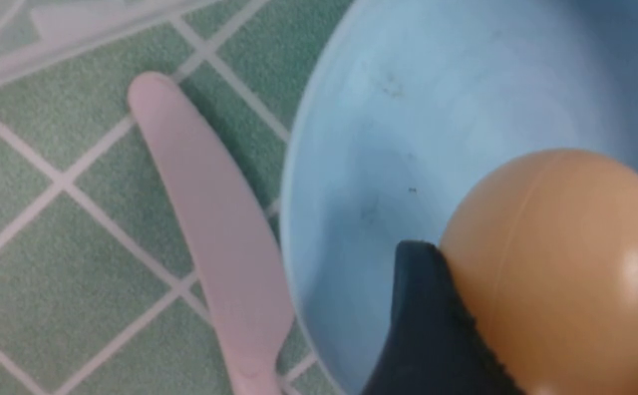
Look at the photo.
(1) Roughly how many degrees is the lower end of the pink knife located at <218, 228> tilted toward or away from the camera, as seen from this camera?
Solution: away by 17°
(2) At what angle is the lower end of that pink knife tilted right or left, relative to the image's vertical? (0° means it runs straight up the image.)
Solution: right by 22°
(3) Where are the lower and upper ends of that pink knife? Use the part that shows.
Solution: <284, 392> and <153, 70>
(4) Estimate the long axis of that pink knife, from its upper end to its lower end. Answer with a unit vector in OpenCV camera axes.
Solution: [0.32, 0.90, 0.29]
